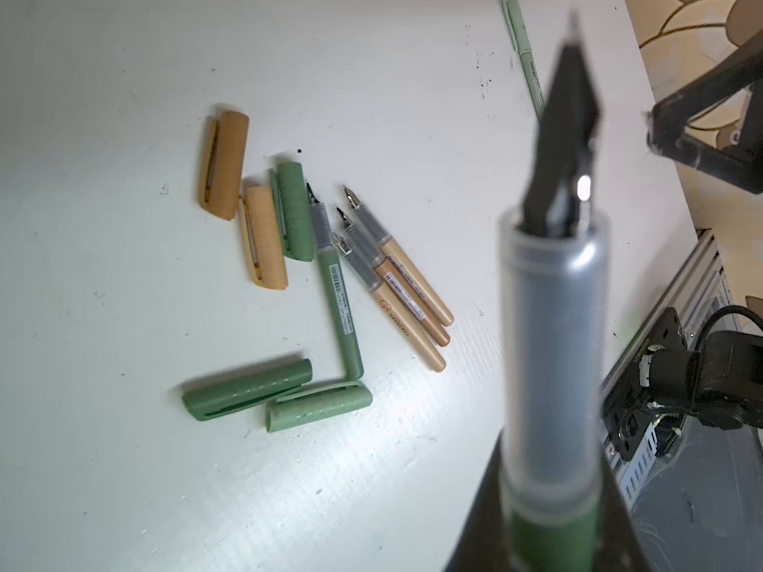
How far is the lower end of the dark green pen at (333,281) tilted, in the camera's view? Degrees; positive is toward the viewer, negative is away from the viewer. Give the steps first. Ends: lower (357,379); upper (310,183)
Axis, upper to lower (right, down, forward): (0.25, 0.96, 0.10)
Result: -4
